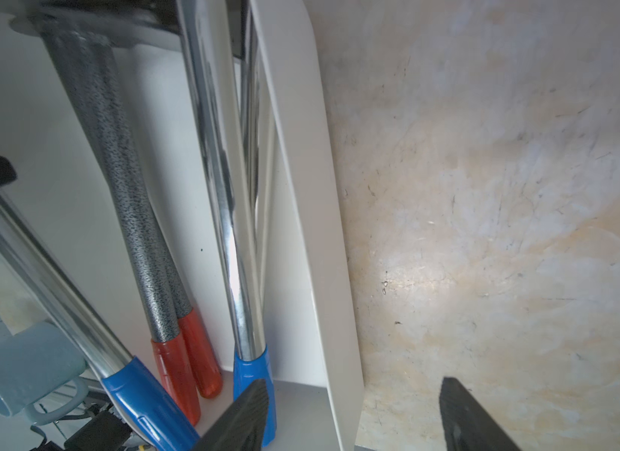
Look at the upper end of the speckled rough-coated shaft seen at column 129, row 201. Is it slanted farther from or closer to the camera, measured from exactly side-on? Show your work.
Ends: upper column 71, row 20; lower column 173, row 338
Axis, lower to upper (right, down, forward): (-0.08, -0.95, -0.30)
Result: closer
